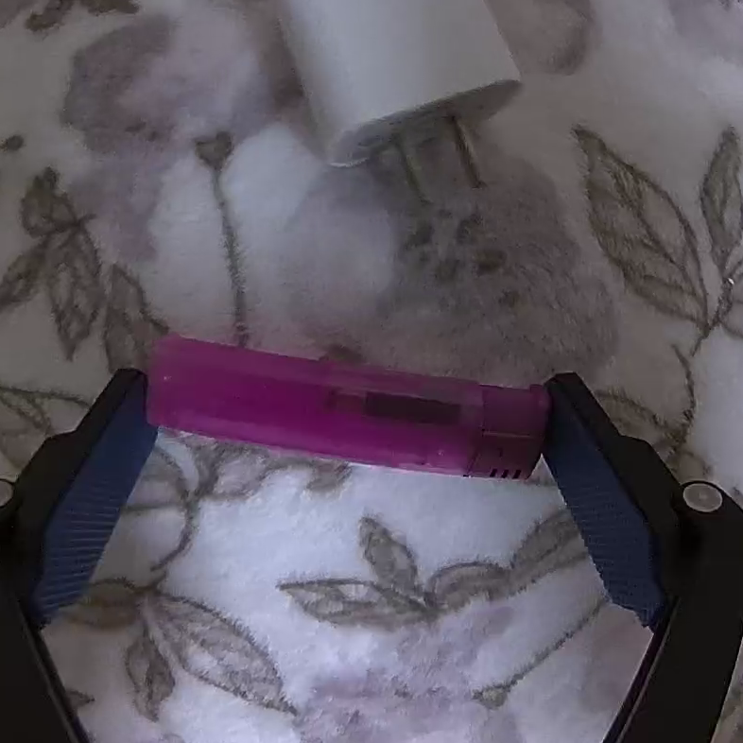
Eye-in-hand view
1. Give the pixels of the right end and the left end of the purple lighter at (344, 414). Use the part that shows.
(544, 438) and (147, 375)
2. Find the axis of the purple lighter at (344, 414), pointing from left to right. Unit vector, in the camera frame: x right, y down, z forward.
(0.98, 0.16, 0.08)
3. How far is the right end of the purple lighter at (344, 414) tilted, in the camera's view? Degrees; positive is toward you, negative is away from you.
-3
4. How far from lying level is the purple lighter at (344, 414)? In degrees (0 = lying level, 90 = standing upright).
0 degrees
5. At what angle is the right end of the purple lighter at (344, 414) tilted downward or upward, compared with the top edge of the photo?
down by 9 degrees
